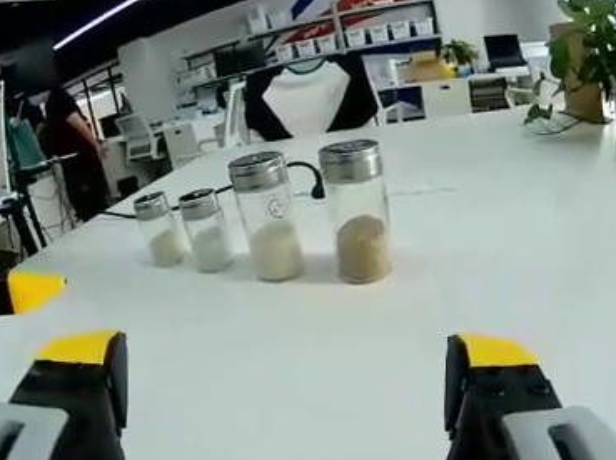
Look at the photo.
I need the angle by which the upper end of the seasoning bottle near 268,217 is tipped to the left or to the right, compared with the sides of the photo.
left by 14 deg
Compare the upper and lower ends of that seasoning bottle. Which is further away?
lower
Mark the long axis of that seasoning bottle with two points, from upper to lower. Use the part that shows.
252,154 and 284,280
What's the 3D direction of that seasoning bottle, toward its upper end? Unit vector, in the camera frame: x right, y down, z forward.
[-0.19, -0.90, -0.39]
